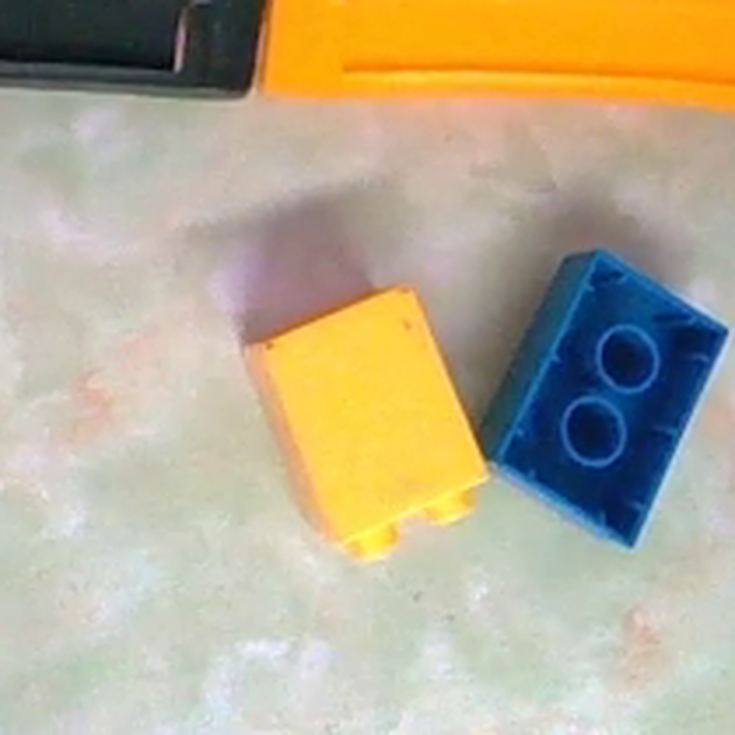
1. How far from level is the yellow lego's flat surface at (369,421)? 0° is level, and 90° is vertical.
1°.
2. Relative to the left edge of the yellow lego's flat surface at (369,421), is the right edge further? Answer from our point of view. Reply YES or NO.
YES
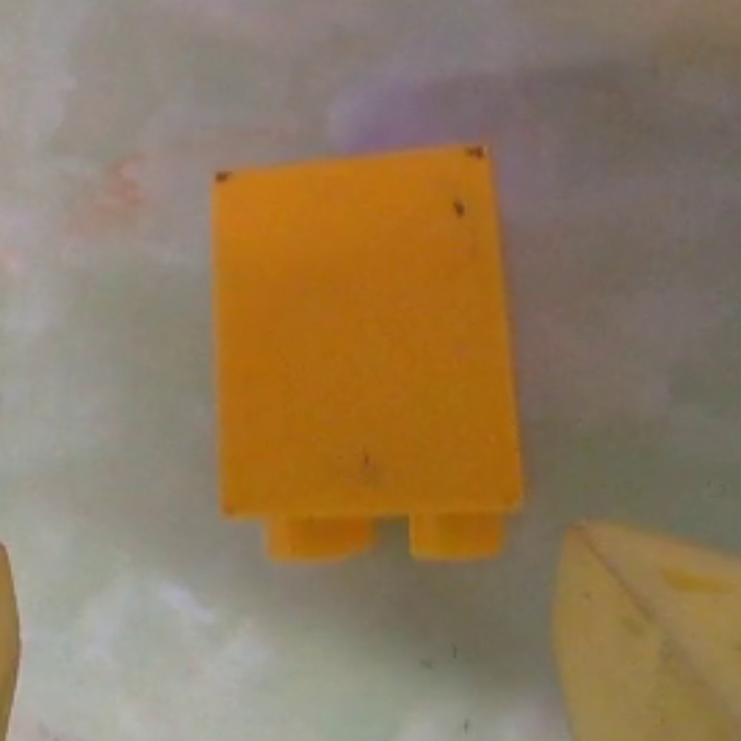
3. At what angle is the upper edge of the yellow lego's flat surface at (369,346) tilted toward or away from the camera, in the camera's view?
Away by 6°.
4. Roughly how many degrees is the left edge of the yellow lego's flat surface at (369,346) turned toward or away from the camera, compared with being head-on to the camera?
Away by 10°.
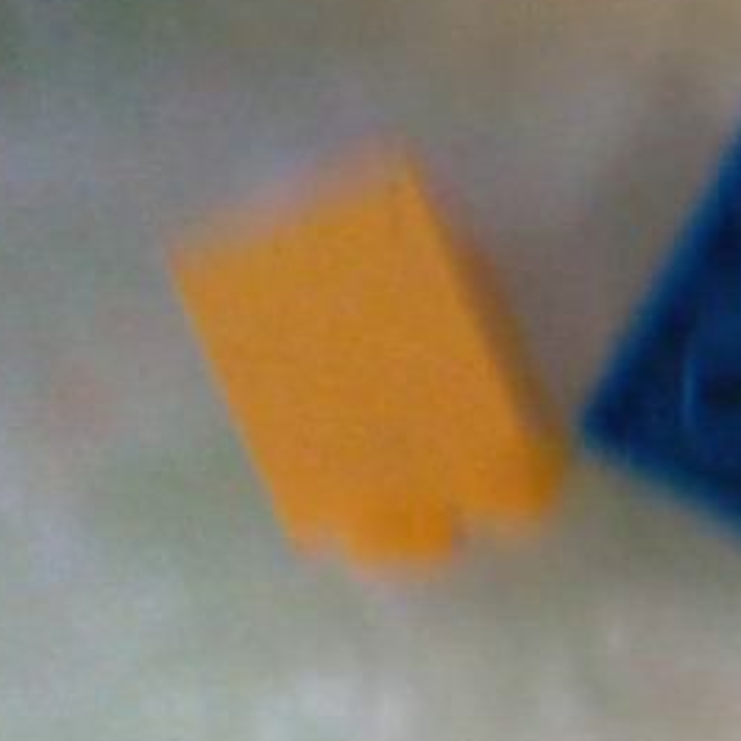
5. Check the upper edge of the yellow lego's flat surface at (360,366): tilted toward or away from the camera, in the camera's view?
Away.
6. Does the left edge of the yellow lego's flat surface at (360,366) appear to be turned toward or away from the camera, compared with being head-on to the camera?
Away.
